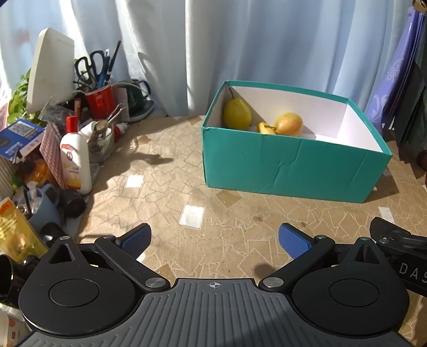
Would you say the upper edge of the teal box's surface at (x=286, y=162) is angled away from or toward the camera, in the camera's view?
Toward.
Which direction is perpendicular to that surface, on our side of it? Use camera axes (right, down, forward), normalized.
[-0.19, 0.69, -0.70]
